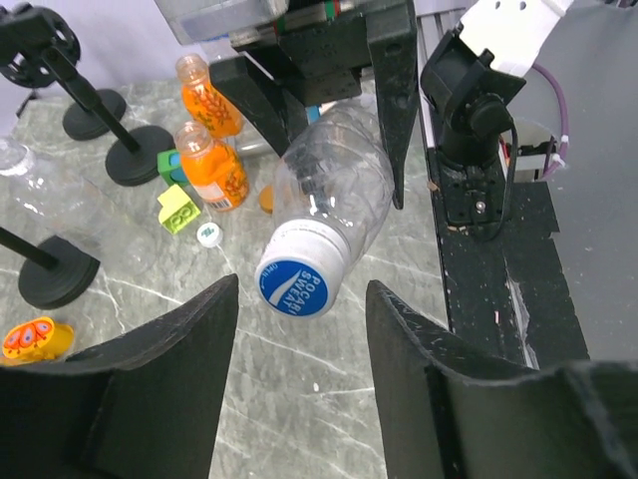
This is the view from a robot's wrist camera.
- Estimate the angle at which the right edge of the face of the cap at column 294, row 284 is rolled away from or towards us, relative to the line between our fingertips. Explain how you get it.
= Normal (right, down, forward): x=-0.19, y=0.45, z=-0.87
Line between the fingertips: x=1.00, y=0.01, z=0.00
Result: Towards us by 10 deg
